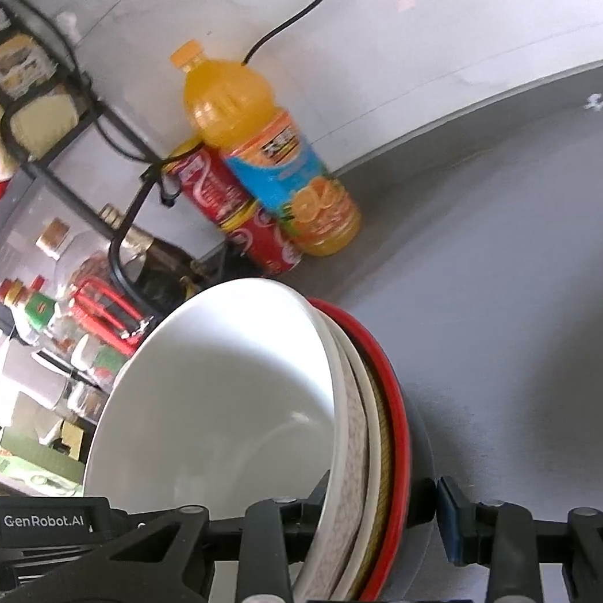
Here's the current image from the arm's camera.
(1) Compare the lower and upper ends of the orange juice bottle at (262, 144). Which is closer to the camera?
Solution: upper
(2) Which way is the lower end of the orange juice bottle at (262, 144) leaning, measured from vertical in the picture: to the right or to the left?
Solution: right
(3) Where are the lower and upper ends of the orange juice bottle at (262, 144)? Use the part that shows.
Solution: (339, 249) and (185, 44)
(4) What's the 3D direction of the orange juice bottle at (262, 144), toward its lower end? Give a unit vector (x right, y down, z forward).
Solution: [0.57, 0.66, 0.49]
